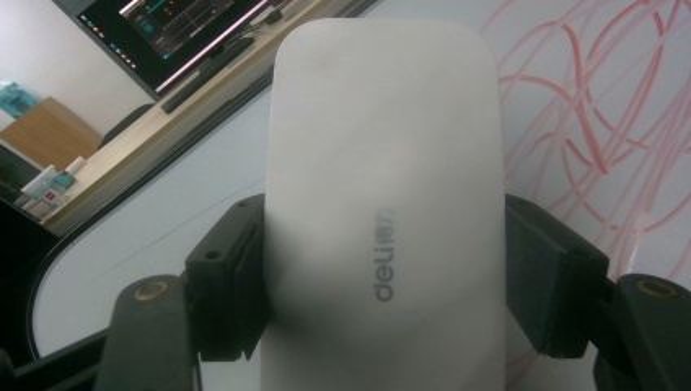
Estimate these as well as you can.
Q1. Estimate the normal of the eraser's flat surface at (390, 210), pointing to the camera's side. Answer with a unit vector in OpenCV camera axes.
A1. [-0.03, -0.10, -0.99]

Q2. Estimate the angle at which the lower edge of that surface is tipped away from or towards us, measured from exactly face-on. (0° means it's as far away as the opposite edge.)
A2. Towards by 3°.

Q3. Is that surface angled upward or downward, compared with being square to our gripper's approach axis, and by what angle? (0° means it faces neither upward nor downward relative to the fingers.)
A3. Up by 23°.

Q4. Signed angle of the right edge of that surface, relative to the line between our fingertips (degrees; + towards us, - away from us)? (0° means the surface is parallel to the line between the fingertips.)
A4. 2

